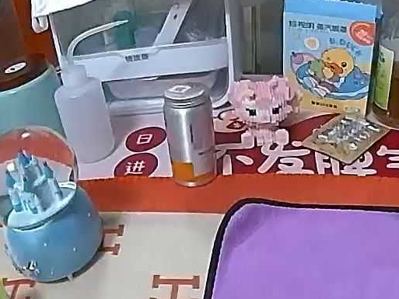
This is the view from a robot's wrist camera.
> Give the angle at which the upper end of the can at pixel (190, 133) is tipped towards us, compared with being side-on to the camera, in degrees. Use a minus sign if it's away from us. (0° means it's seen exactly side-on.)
24
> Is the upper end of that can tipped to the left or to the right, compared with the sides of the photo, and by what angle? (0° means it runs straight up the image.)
Left by 6°.
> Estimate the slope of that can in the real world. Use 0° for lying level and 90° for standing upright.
83°.
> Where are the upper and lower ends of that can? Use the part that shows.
(185, 82) and (196, 185)
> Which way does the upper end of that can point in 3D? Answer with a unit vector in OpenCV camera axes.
x=-0.10, y=-0.90, z=-0.43
